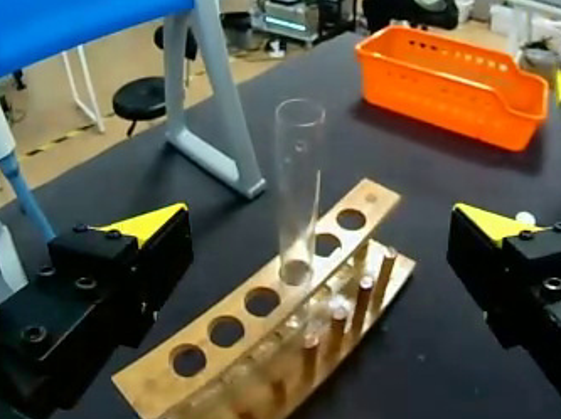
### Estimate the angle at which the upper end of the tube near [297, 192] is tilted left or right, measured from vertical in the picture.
1 degree right

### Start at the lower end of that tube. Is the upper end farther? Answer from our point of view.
no

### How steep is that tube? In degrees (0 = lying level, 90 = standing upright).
88 degrees

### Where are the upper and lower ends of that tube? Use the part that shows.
[299, 98] and [296, 287]

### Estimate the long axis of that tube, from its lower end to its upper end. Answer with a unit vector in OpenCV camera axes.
x=-0.02, y=-0.66, z=-0.75

